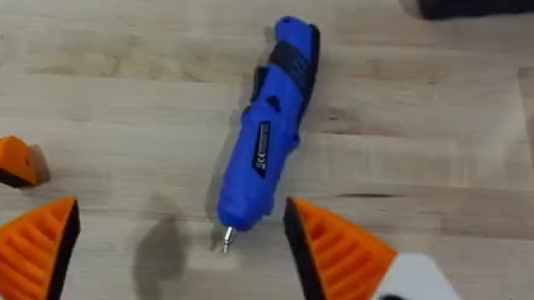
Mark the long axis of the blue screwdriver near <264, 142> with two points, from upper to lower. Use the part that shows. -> <308, 21> and <223, 253>
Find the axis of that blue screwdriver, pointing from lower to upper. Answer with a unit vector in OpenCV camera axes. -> (0.31, -0.90, 0.29)
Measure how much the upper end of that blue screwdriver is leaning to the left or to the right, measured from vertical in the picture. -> Right by 20 degrees
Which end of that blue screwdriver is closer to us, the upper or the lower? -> Lower
